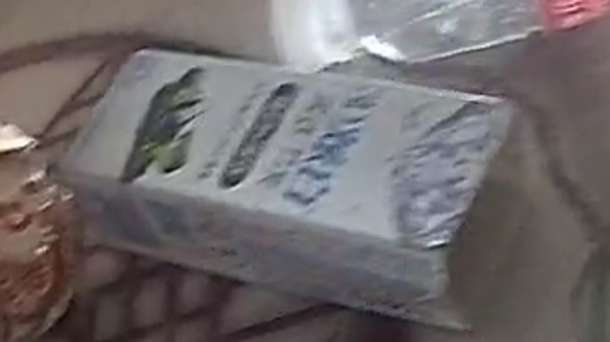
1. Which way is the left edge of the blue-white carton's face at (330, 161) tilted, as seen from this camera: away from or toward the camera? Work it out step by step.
Normal (right, down, forward): x=-0.37, y=-0.62, z=-0.69
Result: Away
